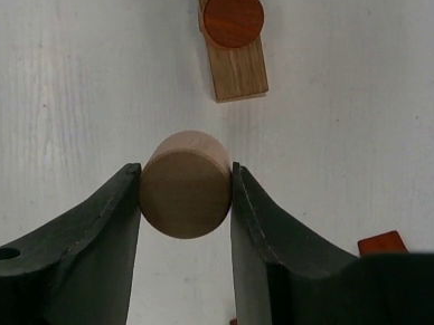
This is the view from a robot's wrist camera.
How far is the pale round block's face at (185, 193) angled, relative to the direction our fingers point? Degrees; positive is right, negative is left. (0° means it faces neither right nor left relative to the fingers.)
0
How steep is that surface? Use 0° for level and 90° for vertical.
4 degrees
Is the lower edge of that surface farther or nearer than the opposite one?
farther
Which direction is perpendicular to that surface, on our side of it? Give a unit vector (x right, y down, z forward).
(0.03, 0.25, -0.97)
